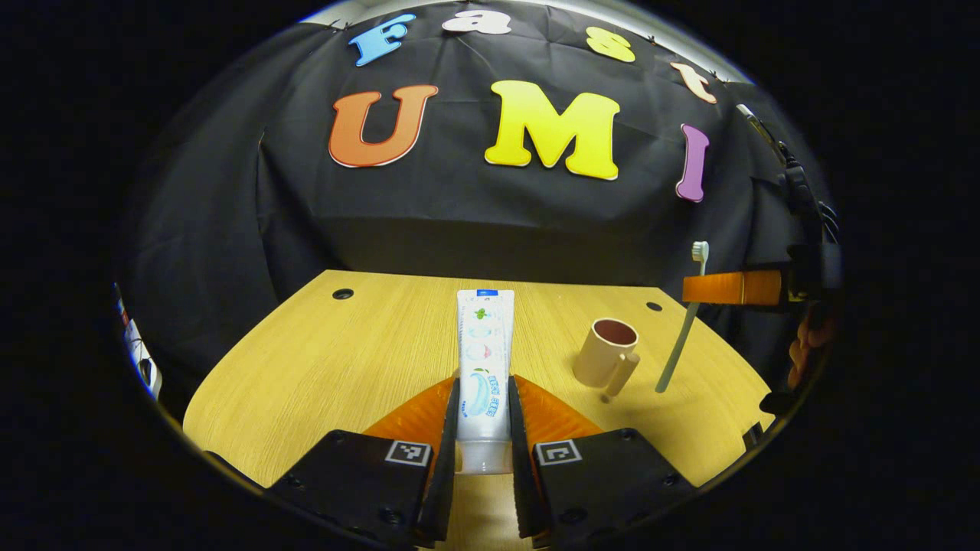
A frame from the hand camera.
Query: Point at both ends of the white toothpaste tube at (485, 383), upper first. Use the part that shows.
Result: (488, 289) and (482, 474)
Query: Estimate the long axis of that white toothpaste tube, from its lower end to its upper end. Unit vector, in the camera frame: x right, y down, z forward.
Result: [0.02, -0.73, 0.68]
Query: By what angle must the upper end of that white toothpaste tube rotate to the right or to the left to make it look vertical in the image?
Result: Turn it 2° left.
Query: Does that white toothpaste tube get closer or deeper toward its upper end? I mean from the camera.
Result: Deeper.
